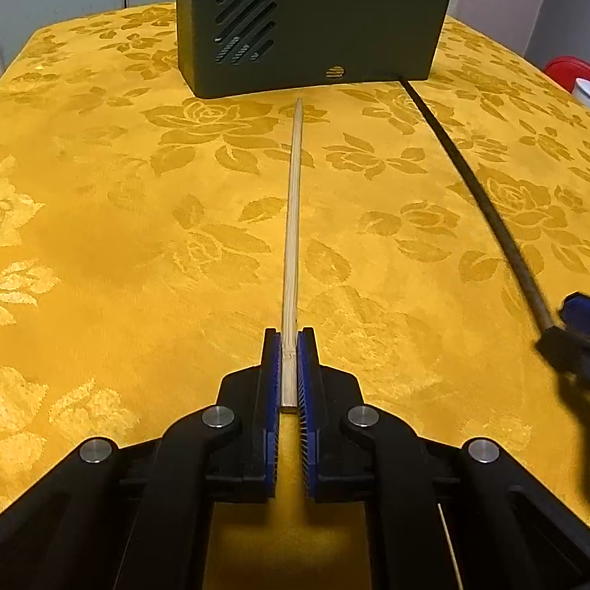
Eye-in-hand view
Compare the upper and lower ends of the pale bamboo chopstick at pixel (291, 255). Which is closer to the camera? lower
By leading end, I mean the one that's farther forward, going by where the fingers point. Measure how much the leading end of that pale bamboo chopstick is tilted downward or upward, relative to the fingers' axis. up by 31 deg
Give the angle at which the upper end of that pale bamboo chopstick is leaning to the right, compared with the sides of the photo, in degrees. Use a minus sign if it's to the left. 2
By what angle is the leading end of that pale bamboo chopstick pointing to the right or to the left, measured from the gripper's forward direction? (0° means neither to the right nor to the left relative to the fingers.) right by 3 deg
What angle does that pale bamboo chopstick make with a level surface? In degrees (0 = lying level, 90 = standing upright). 2 deg
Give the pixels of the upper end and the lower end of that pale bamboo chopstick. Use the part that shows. (297, 98) and (285, 412)
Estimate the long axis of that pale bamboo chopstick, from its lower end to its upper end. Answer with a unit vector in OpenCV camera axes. [0.02, -0.80, 0.60]
